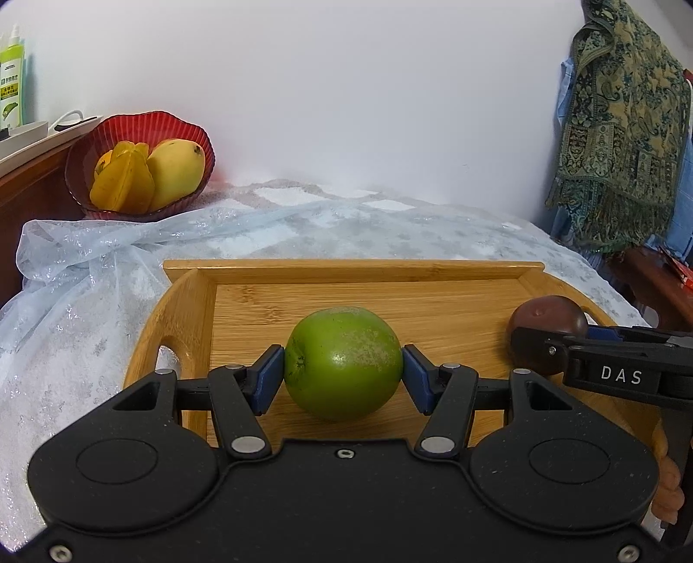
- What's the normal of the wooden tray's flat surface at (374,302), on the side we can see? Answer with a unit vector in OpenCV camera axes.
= [0.16, -0.79, -0.60]
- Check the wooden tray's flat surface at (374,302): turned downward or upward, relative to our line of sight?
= Upward.
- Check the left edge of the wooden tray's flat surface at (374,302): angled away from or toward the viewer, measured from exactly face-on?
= Toward the viewer.
